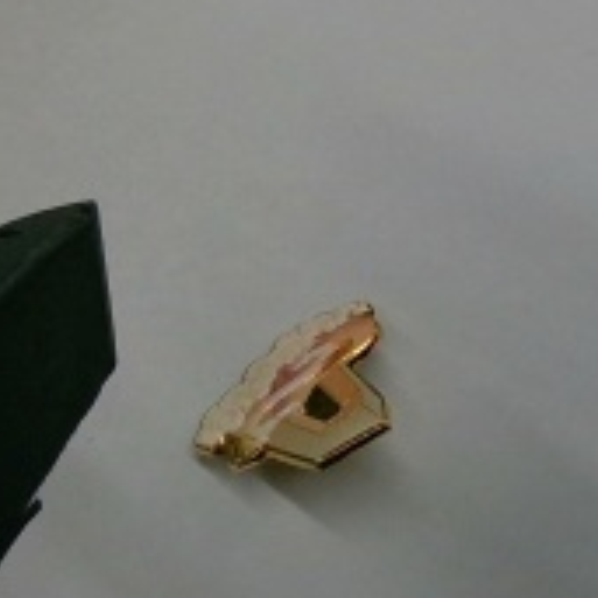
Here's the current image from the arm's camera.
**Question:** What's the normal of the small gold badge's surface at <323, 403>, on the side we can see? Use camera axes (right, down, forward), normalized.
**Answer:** (-0.31, -0.71, -0.64)

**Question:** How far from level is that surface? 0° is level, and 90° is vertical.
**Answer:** 23 degrees

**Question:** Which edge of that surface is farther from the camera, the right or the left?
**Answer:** The left edge

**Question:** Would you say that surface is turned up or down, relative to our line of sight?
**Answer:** Up

